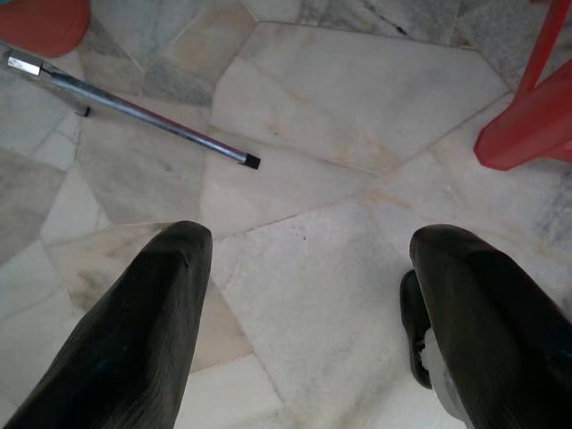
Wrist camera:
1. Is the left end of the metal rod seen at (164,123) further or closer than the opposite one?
closer
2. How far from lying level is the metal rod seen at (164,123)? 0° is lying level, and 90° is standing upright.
55°
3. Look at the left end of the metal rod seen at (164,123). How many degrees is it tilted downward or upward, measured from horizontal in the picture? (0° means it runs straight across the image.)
up by 23°
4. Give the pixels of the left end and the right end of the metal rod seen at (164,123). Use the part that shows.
(45,73) and (259,163)
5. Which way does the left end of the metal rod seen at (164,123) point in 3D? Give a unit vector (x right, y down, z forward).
(-0.70, -0.23, -0.67)
